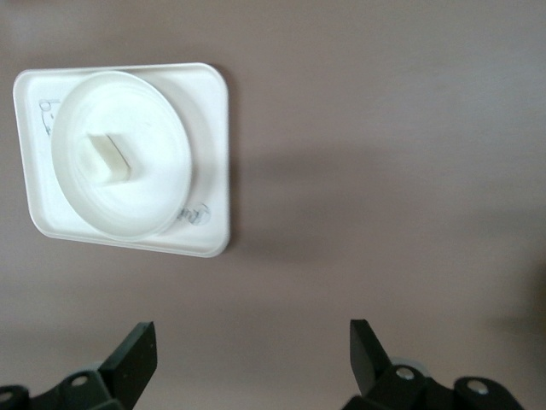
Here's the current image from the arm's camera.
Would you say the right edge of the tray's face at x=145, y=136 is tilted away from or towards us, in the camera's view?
Towards.
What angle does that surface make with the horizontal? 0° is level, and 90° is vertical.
1 deg.
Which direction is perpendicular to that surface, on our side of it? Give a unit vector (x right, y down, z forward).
(-0.28, 0.18, -0.94)
